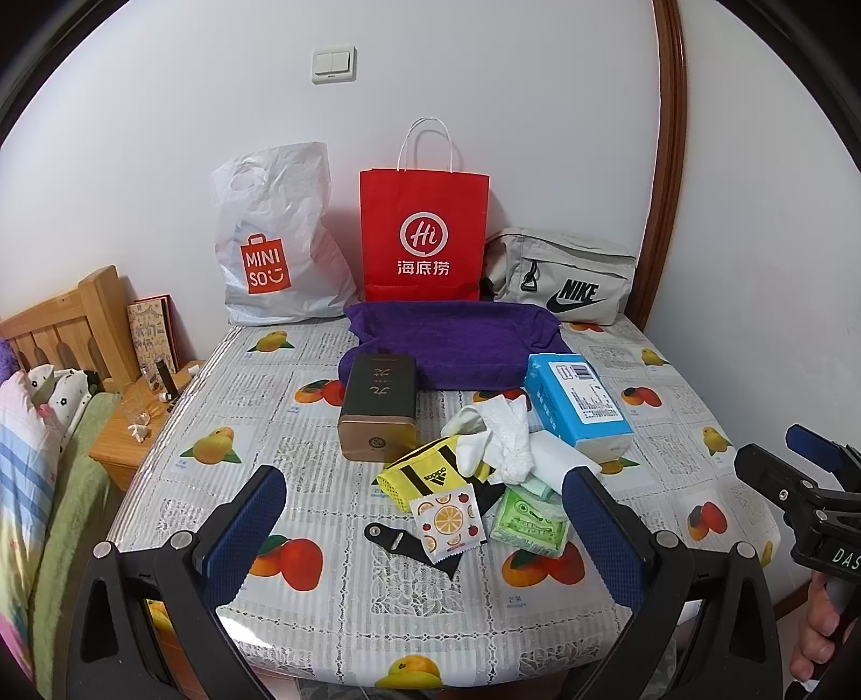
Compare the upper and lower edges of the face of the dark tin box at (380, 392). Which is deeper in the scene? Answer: Upper.
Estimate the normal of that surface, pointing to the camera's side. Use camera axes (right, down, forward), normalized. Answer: [0.06, -0.83, -0.55]
